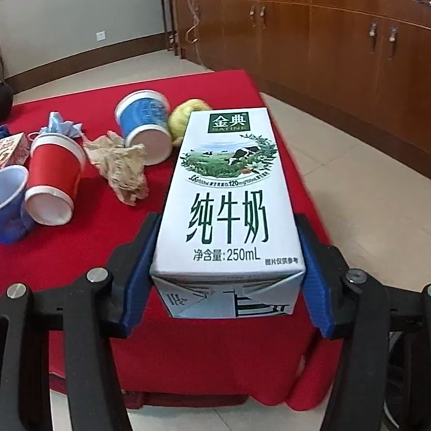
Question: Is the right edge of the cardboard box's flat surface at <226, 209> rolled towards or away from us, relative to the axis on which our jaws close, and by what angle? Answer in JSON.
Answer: {"direction": "towards", "degrees": 3}

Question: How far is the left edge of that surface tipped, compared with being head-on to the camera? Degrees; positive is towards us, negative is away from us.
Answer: -4

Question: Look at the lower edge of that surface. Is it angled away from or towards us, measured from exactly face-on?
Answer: Towards

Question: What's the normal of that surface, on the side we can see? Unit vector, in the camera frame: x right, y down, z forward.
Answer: (-0.08, -0.66, -0.74)

